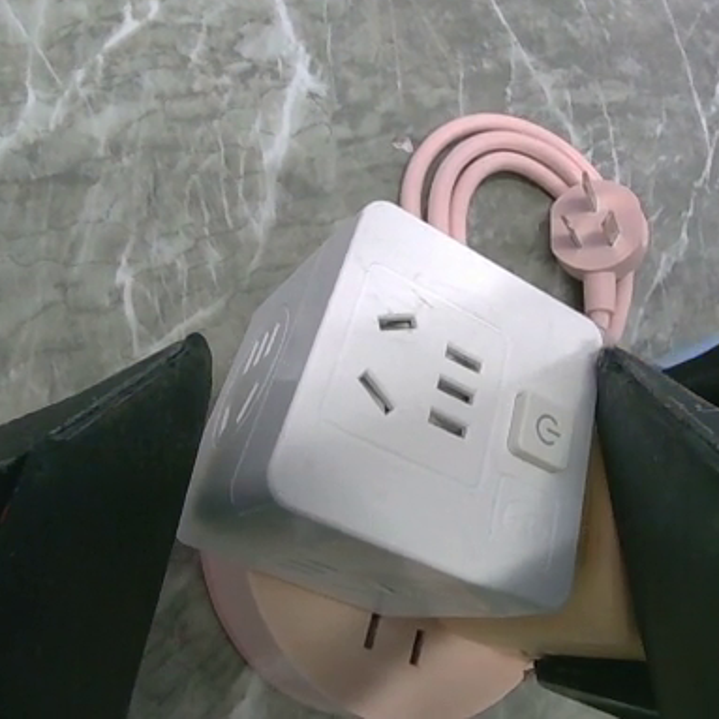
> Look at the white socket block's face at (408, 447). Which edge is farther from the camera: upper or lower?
The upper edge
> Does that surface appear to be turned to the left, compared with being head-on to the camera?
Nope
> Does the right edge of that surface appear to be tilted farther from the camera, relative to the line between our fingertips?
Yep
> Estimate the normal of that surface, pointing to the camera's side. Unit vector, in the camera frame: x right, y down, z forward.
[0.41, -0.29, -0.87]
